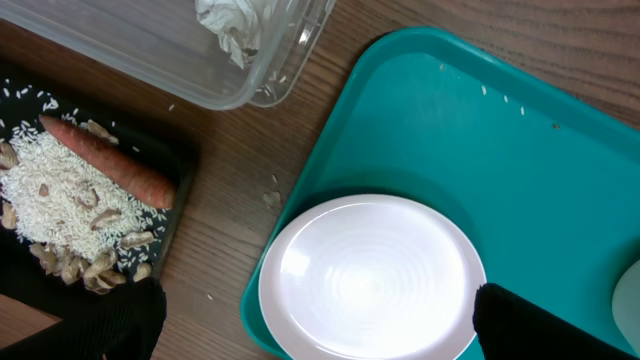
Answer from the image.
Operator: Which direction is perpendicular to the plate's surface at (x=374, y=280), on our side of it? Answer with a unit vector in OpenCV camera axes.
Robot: [-0.10, 0.28, -0.96]
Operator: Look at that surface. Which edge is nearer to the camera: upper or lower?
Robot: upper
